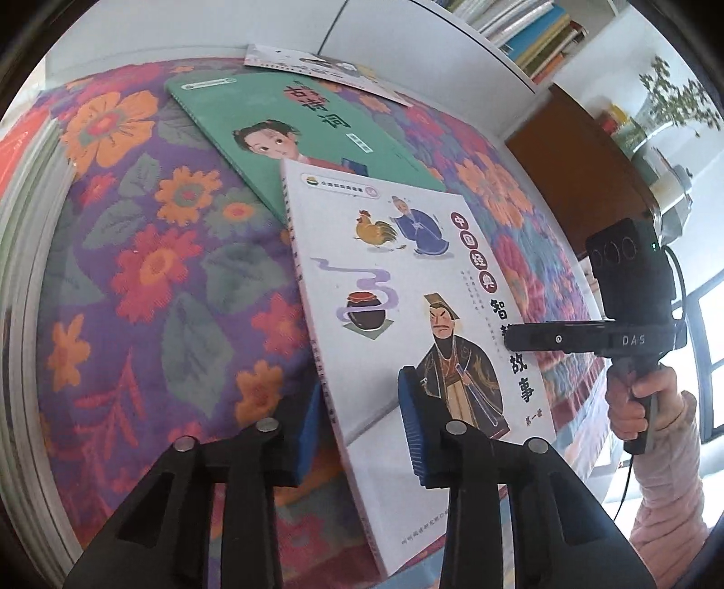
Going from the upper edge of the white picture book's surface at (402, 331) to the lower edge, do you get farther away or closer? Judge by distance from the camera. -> Closer.
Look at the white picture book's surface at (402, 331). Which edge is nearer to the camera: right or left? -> The left edge.
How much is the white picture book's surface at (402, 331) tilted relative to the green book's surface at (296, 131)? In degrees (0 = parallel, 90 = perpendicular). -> 1°.
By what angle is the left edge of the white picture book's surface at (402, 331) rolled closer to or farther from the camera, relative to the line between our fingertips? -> 25° closer to the camera.
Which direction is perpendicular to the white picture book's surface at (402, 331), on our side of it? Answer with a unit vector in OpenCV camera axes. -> (0.45, -0.44, -0.78)
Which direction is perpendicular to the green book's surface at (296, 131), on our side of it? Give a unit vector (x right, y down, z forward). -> (0.46, -0.42, -0.78)
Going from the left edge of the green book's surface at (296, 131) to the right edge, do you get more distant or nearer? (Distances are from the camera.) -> More distant.
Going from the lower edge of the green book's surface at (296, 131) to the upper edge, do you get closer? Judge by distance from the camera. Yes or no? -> No.
